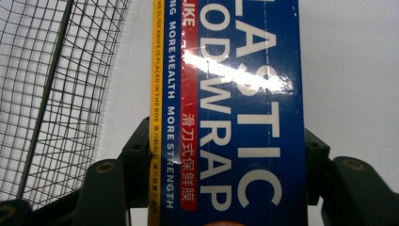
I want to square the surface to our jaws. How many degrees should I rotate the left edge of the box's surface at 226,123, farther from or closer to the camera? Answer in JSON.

{"turn": "closer", "degrees": 2}

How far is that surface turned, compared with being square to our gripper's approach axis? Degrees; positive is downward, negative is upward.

-23

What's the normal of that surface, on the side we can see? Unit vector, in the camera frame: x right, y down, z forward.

[-0.03, -0.09, -1.00]

